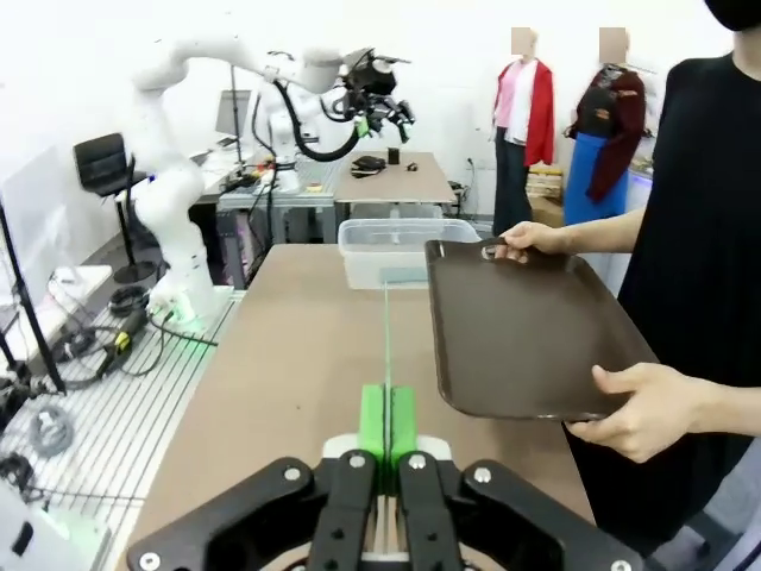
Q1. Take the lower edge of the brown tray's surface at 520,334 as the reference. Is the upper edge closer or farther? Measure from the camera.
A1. farther

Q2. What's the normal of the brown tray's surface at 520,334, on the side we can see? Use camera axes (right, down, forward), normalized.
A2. [0.02, -0.87, -0.49]

